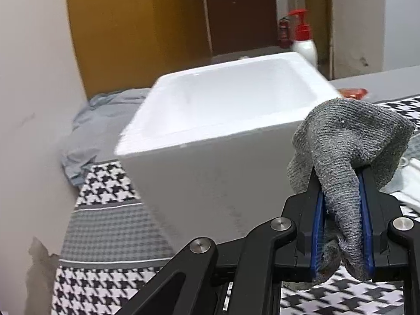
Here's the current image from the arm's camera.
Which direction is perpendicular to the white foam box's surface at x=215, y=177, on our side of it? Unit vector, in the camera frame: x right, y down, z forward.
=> [-0.03, 0.57, -0.82]
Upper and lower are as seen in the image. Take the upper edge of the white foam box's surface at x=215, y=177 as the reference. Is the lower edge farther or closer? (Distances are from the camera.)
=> Farther.
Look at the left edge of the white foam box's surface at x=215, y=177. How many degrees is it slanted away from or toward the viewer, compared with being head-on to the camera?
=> 0 degrees.
